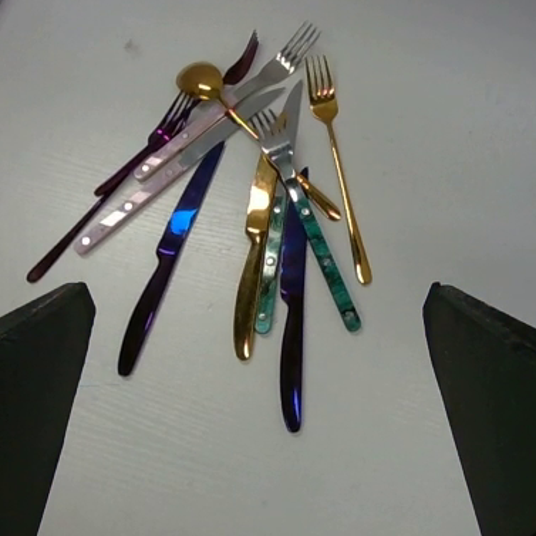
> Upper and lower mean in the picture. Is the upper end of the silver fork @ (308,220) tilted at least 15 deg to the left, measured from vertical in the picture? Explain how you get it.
Ends: upper (261,111); lower (356,331)
Result: Yes
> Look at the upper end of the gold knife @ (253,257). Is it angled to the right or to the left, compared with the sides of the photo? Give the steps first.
Ends: upper (267,157); lower (239,359)
Result: Right
